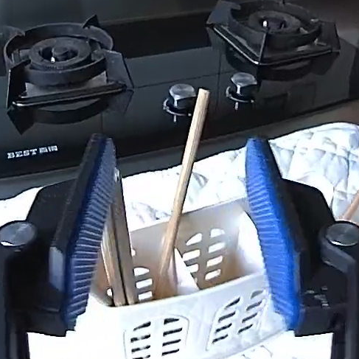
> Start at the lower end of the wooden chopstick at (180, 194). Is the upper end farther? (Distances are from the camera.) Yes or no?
no
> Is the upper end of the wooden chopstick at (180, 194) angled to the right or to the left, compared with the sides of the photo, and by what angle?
13° right
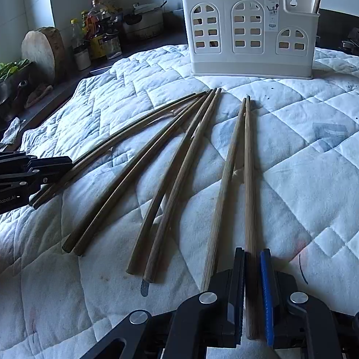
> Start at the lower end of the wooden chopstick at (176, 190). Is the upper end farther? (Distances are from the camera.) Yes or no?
yes
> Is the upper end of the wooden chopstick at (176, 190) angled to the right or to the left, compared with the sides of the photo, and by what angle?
20° right
